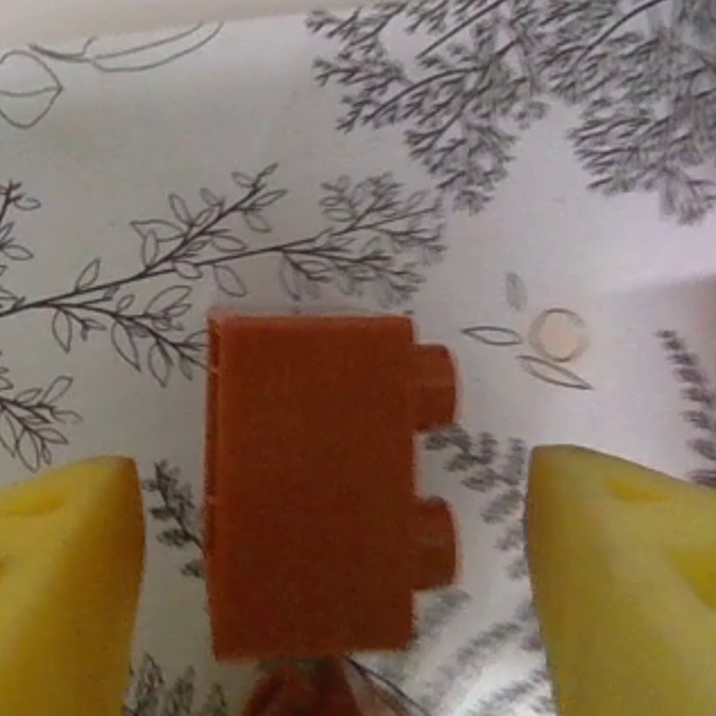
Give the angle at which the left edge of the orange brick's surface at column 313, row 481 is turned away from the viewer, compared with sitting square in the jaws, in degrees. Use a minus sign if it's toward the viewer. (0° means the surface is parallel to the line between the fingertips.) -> -7
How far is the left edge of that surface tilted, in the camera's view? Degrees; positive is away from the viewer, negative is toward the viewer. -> -6
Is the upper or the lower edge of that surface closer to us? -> the upper edge
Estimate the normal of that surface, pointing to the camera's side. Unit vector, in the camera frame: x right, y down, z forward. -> (0.15, 0.14, -0.98)
